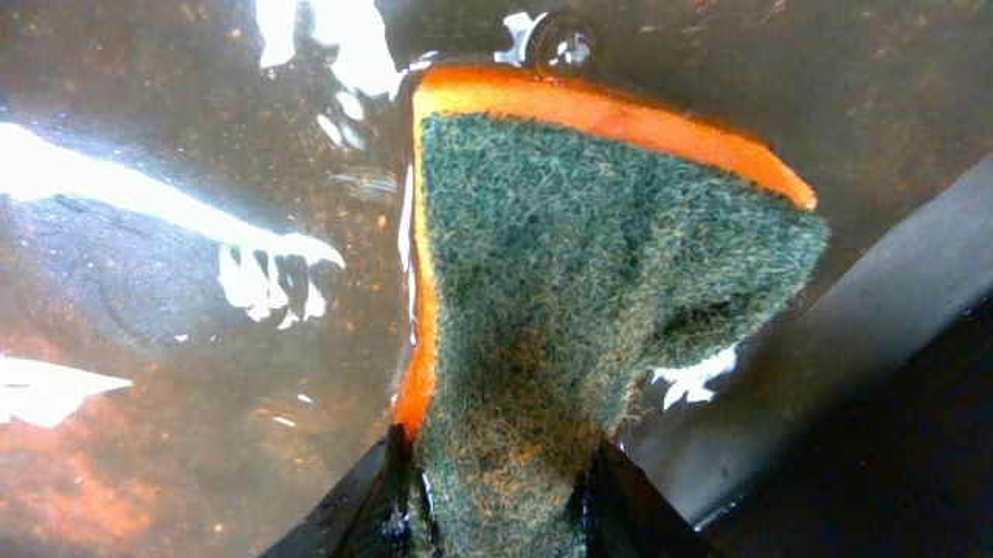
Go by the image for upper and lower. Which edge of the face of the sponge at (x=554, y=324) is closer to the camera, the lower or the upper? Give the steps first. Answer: Normal (right, down, forward): x=-0.06, y=0.16, z=-0.99
Result: upper
